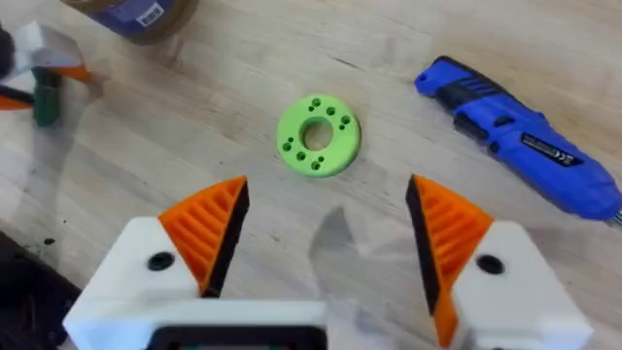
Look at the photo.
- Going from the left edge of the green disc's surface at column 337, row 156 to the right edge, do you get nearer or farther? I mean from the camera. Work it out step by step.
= Normal (right, down, forward): [-0.23, -0.15, -0.96]
Result: nearer
